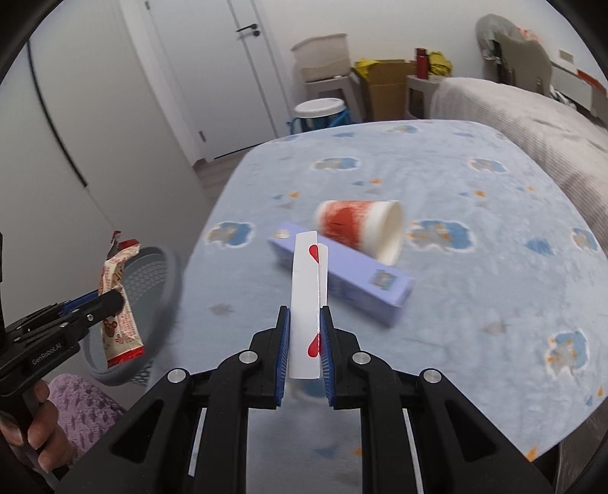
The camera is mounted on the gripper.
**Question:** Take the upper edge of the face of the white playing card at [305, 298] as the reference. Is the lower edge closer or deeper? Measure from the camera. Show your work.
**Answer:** Normal (right, down, forward): [-0.21, -0.51, -0.83]
Result: Closer

